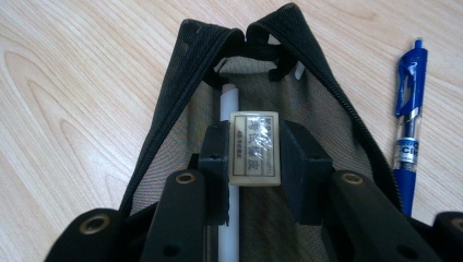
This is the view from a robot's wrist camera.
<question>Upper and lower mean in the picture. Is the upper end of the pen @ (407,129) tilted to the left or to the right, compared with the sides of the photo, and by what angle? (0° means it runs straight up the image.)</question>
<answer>3 deg right</answer>
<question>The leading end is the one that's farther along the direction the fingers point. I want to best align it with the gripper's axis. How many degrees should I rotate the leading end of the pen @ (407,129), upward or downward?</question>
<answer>turn it 57 deg down</answer>
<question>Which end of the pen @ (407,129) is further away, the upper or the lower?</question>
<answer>upper</answer>
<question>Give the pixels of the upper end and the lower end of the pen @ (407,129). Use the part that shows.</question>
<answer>(412,41) and (403,215)</answer>
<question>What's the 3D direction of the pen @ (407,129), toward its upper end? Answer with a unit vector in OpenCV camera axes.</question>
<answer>[0.24, -0.93, 0.26]</answer>
